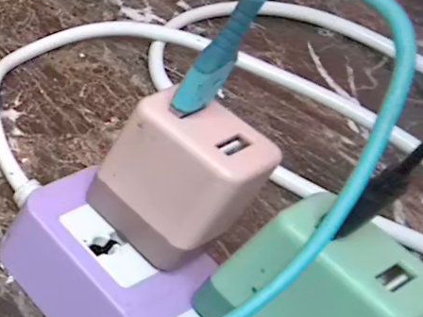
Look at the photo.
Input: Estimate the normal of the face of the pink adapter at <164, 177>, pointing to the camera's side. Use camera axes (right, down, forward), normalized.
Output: [-0.49, 0.32, -0.81]
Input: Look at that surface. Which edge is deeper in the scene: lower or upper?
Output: lower
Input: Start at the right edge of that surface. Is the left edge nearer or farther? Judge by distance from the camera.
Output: farther
